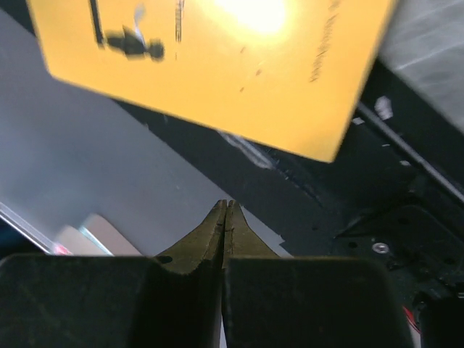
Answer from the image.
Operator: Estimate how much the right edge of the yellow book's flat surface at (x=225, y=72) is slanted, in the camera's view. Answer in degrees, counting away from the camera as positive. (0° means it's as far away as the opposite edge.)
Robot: -27
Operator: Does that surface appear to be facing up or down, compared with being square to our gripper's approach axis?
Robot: up
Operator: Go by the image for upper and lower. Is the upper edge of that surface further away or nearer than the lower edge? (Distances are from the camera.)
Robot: nearer
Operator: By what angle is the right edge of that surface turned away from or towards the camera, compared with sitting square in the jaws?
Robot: 23 deg towards the camera
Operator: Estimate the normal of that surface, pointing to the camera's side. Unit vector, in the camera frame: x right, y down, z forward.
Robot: x=-0.41, y=0.56, z=-0.72
